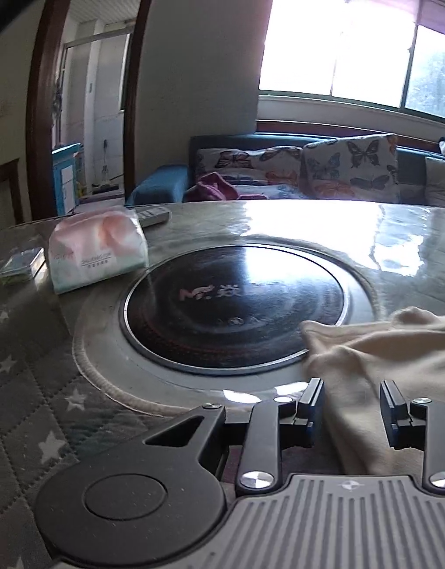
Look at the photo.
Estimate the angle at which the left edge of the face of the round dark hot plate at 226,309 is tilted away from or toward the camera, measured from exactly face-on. Away from the camera by 6°
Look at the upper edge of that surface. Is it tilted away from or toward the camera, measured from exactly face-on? Away from the camera
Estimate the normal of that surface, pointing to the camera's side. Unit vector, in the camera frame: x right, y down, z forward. [-0.05, -0.87, -0.49]
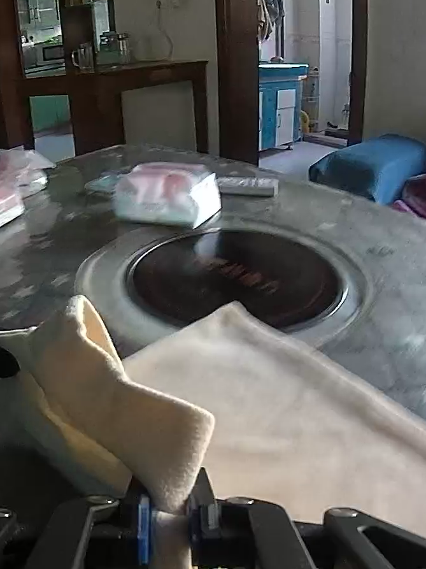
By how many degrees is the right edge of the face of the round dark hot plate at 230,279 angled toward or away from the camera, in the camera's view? Away from the camera by 2°
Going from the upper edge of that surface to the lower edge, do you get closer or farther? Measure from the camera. Closer
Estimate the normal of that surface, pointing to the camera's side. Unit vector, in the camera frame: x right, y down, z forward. [0.00, -0.87, -0.50]
